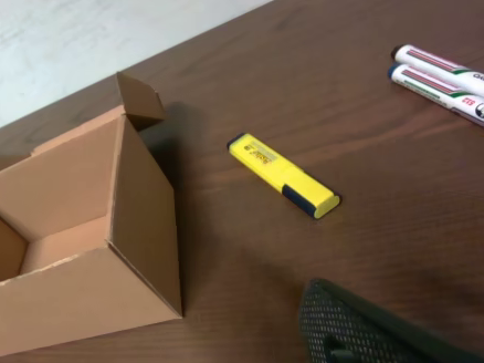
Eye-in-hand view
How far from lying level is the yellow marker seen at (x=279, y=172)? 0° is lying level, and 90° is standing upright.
0°.

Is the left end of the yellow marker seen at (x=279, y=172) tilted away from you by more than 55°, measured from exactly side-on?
No.

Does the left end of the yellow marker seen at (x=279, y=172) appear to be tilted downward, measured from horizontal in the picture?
No.

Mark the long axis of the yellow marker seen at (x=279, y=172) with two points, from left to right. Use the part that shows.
(x=232, y=137) and (x=331, y=211)

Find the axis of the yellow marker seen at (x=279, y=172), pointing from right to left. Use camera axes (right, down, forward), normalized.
[-0.53, -0.49, 0.69]

